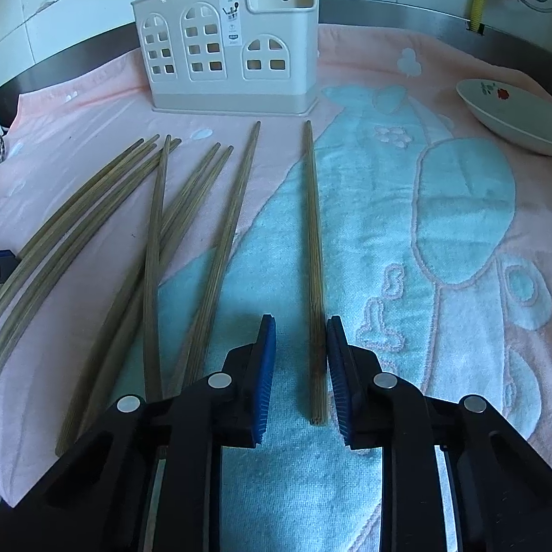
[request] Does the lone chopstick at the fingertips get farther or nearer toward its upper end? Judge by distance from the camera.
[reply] farther
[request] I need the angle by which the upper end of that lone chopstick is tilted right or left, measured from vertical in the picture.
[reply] 2 deg left
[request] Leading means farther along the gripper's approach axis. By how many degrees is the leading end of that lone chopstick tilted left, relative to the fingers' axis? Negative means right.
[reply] 0
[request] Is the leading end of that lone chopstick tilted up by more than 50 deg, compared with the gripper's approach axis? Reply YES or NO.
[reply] NO
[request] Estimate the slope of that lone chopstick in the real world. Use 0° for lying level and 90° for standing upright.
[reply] 0 deg
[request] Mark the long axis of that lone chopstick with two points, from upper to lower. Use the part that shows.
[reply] (307, 120) and (319, 425)
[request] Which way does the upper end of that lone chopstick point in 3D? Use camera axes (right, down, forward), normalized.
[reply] x=0.05, y=-0.82, z=0.57
